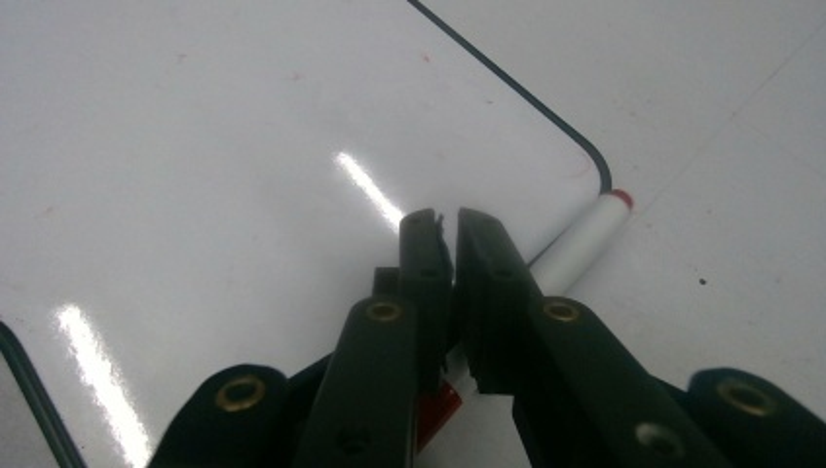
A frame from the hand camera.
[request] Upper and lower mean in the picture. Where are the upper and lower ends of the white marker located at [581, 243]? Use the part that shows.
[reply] [626, 193] and [539, 289]
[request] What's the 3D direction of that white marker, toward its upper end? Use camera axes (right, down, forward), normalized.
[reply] x=0.70, y=-0.61, z=0.37
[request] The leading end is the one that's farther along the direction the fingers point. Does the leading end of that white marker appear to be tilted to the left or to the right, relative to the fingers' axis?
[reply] right
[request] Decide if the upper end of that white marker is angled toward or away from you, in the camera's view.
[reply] away
